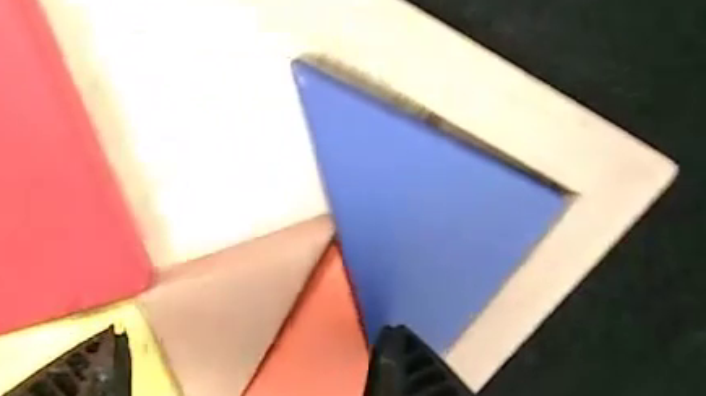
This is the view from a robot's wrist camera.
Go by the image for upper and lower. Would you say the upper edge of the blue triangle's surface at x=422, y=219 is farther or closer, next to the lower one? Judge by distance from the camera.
closer

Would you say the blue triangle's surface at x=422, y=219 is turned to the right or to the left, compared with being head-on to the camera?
right

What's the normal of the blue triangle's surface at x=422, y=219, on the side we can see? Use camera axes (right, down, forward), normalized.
(0.15, 0.40, -0.90)

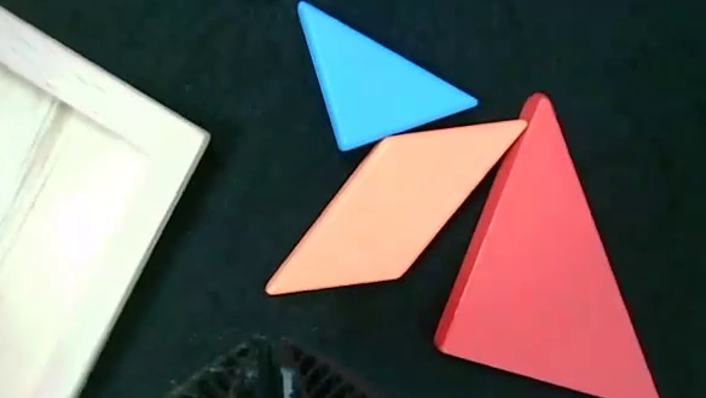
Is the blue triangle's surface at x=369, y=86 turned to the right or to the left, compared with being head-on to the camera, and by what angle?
right by 10°

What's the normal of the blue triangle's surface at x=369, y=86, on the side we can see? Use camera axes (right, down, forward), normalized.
(0.15, 0.04, -0.99)

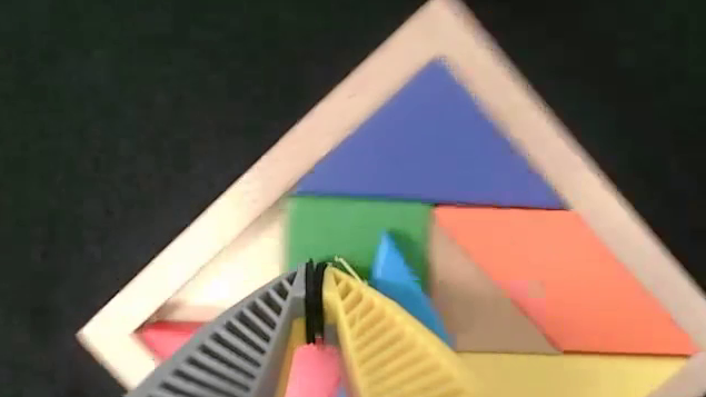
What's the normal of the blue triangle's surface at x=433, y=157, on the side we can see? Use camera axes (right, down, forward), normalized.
(-0.02, 0.07, -1.00)

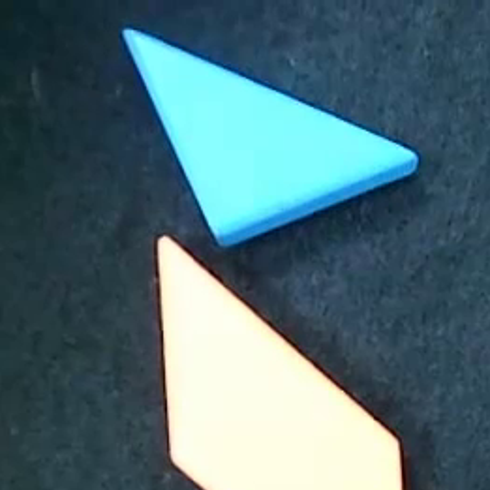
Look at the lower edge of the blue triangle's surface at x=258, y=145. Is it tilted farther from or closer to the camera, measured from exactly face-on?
closer

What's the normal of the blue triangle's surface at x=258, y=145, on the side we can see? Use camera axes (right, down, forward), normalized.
(-0.11, -0.28, -0.95)

